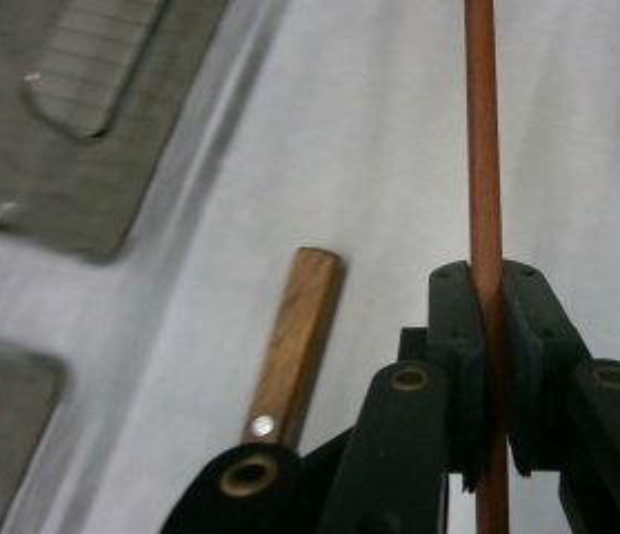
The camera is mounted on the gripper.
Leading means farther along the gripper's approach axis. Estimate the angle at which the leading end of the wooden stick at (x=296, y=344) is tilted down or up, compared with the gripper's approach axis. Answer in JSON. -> {"direction": "up", "degrees": 59}
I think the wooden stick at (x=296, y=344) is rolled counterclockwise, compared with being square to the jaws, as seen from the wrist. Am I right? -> No
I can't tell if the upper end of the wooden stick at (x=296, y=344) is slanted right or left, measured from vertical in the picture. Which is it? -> Right
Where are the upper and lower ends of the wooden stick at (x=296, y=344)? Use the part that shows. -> (x=324, y=250) and (x=266, y=446)
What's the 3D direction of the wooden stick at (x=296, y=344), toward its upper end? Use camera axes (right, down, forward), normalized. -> x=0.28, y=-0.95, z=0.16
